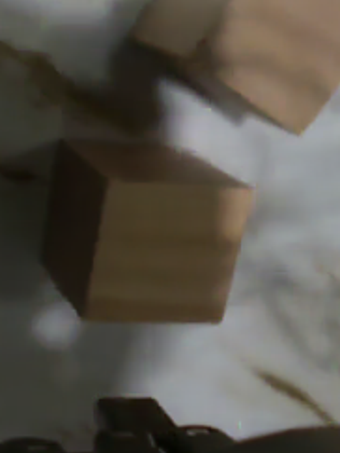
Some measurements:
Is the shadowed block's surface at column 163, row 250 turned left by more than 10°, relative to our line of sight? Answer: Nope
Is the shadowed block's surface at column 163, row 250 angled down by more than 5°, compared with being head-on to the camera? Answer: Yep
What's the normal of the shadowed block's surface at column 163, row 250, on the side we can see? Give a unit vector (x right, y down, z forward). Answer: x=0.40, y=0.34, z=-0.85
